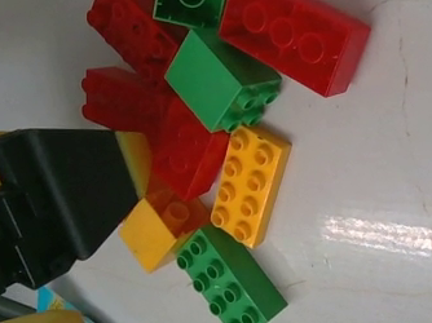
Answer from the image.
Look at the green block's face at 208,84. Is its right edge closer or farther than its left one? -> closer
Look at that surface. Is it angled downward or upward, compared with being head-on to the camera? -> down
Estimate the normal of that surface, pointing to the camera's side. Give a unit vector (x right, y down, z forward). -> [-0.67, 0.24, -0.71]
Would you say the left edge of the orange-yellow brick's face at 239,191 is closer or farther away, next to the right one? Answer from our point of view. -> farther away
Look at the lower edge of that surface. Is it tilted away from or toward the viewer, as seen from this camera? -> away
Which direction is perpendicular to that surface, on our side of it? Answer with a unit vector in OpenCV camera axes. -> [-0.63, 0.26, -0.73]
